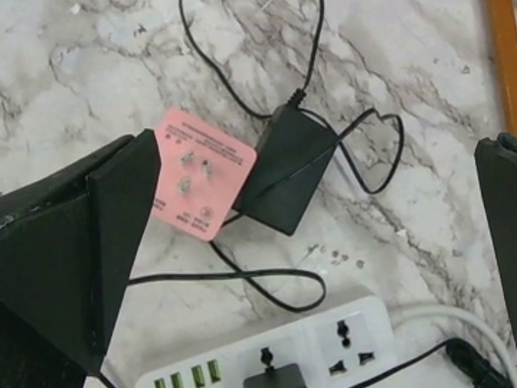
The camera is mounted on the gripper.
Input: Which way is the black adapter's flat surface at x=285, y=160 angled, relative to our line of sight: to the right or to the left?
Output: right
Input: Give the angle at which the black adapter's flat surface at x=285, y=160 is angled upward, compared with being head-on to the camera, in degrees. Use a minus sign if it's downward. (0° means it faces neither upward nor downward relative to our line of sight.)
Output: 0
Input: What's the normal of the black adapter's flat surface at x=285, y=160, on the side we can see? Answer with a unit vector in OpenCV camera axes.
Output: [0.22, 0.06, -0.97]
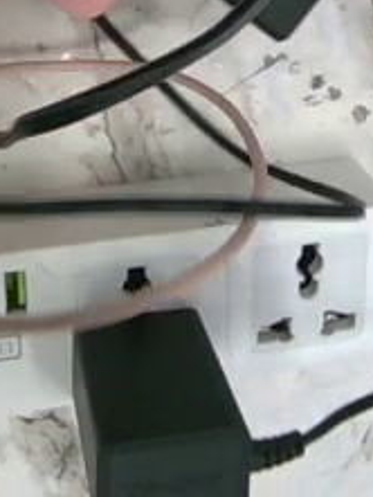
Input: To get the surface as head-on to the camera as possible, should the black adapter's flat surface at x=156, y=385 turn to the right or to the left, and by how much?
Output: turn it 4° left
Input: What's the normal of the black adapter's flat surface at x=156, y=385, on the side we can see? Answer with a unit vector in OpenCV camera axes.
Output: [0.05, -0.87, -0.49]
